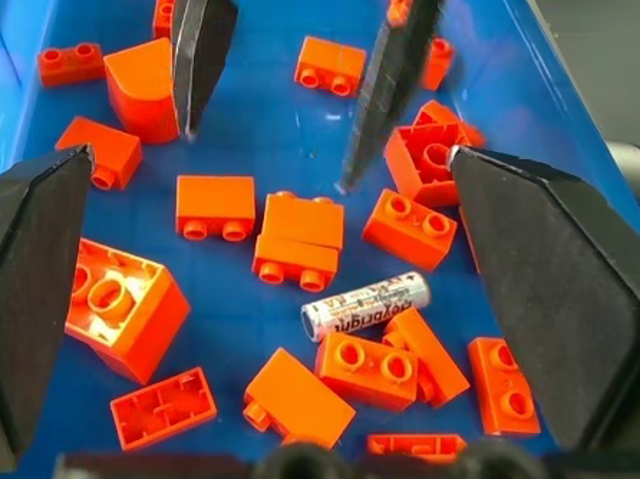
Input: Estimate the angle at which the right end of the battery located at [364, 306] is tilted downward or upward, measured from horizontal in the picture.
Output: 17° up
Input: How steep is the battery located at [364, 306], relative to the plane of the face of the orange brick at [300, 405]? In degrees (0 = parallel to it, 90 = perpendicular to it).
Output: 5°
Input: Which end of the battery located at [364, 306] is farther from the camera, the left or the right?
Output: right
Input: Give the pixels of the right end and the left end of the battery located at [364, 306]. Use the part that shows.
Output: [428, 286] and [303, 325]
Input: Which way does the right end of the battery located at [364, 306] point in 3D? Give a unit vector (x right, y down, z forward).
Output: (0.89, -0.25, 0.37)
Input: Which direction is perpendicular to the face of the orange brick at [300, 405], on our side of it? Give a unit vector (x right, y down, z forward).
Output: (0.15, -0.45, -0.88)
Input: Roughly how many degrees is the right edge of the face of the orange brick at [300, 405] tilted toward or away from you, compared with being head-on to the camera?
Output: 7° away
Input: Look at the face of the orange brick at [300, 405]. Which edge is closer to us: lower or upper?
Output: lower
